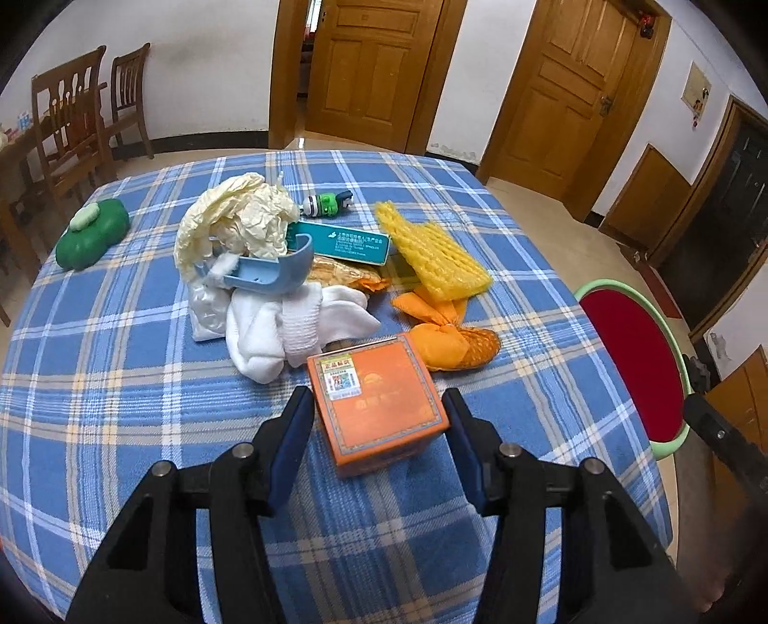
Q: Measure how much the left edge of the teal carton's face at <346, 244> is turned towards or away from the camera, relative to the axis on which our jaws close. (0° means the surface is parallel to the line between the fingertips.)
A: 3 deg towards
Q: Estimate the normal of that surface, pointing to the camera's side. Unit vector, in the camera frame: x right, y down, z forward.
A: x=0.07, y=0.19, z=-0.98
